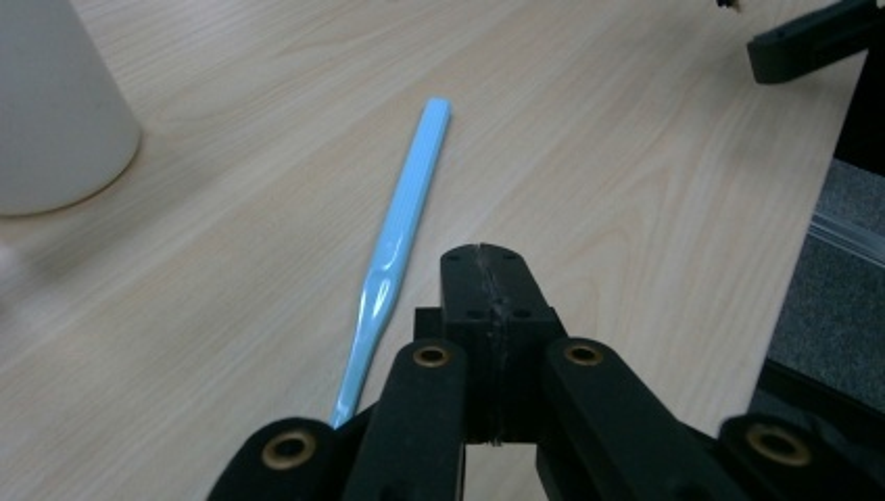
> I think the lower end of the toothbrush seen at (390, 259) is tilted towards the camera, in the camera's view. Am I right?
yes
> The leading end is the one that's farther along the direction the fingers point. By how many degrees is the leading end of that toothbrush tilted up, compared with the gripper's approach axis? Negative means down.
38
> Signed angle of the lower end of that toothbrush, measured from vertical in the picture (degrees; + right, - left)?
-17
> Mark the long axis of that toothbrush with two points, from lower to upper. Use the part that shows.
(338, 427) and (440, 97)
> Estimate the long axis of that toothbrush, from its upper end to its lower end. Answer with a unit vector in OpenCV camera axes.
(-0.19, 0.81, -0.55)
